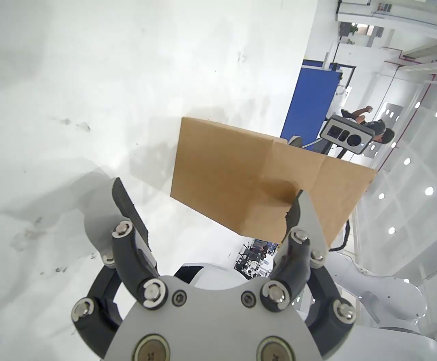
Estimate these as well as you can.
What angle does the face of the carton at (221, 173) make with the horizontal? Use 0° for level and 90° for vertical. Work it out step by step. Normal (right, down, forward): x=-0.45, y=0.19, z=-0.87
Up: x=0.85, y=0.36, z=-0.38
Result: 89 deg
